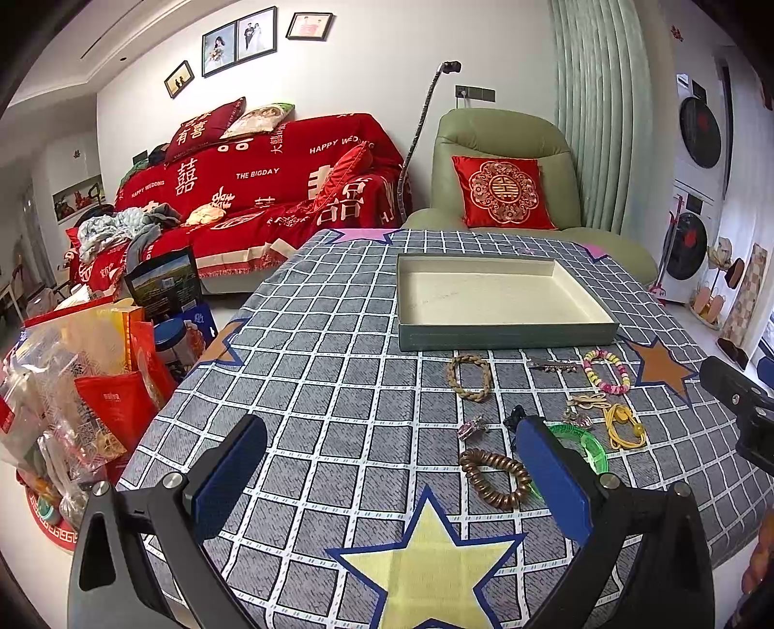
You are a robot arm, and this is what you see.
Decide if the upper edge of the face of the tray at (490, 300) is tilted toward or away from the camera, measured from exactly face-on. Away.
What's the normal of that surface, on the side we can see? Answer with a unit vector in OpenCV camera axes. [-0.03, -0.84, -0.54]
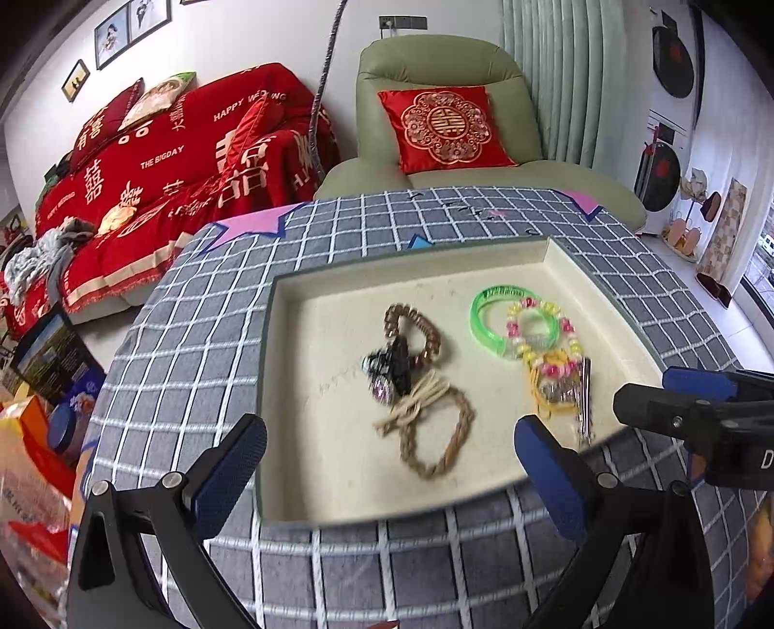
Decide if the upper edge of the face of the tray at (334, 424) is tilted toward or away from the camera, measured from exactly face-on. Away.
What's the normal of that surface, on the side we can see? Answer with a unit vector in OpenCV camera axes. [-0.07, -0.71, -0.70]
